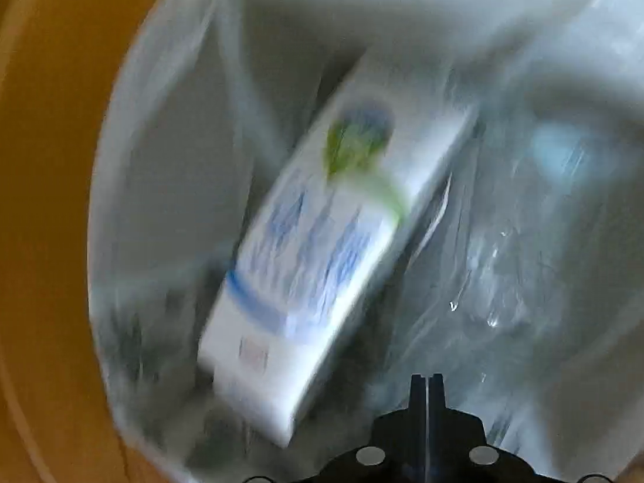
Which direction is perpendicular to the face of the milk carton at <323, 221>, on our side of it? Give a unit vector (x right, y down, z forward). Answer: [-0.37, -0.04, -0.93]
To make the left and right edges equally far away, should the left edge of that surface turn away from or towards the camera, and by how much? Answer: Turn it 22 degrees towards the camera.
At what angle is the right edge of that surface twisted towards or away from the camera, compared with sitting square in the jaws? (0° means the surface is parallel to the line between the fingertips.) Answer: 5 degrees towards the camera.
